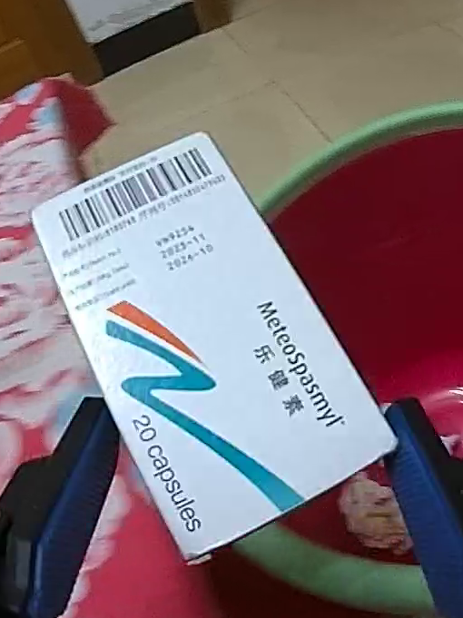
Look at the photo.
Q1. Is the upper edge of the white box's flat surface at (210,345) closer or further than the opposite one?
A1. Further

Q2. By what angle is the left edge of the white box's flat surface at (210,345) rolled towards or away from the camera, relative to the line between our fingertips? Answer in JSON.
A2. {"direction": "none", "degrees": 0}

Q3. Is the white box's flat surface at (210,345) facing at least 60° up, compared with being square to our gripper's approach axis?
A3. No

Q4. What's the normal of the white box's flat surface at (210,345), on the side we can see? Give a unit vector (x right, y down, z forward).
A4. x=-0.03, y=-0.32, z=-0.95

